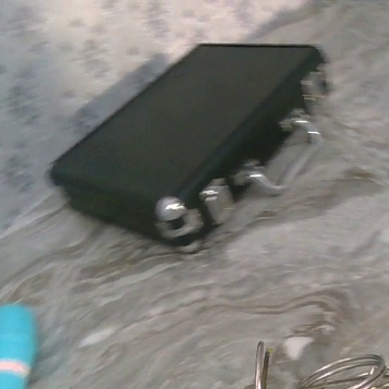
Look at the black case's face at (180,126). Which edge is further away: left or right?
left

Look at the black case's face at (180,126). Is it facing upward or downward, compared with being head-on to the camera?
up

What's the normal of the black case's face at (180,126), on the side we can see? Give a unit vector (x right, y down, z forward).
(-0.33, -0.74, -0.59)

